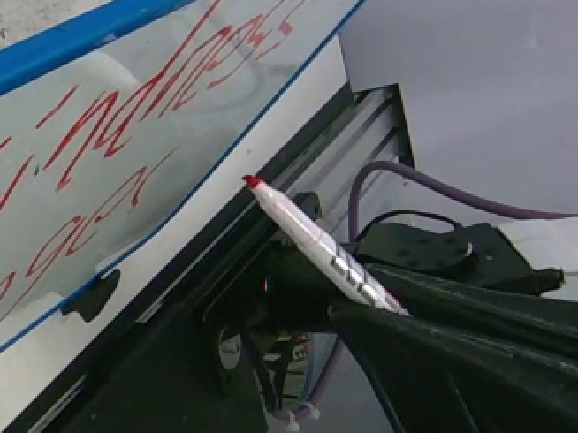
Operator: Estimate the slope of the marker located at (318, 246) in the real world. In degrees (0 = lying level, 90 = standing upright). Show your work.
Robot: Ends: right (398, 321); left (245, 176)
Axis, left to right (right, down, forward): [0.61, 0.66, 0.43]
Up: [0.93, -0.05, -0.37]
Result: 22 degrees
